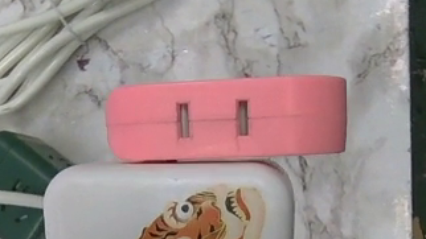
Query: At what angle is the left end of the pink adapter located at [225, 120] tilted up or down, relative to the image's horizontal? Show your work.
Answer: Ends: left [106, 123]; right [346, 118]
Result: Down by 1 degree
